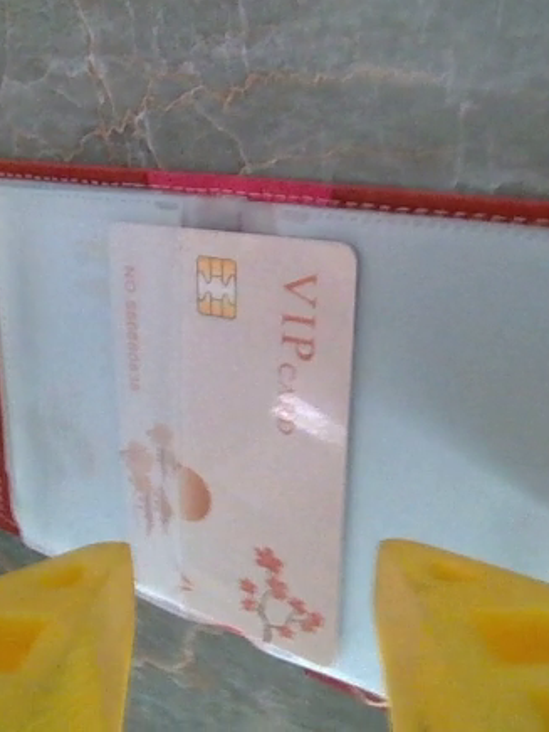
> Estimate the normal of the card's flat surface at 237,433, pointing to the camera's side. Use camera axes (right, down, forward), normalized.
[-0.49, 0.27, -0.83]
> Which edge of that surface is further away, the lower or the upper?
lower
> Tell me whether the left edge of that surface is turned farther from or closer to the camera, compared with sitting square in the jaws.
farther
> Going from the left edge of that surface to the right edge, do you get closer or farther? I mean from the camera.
closer
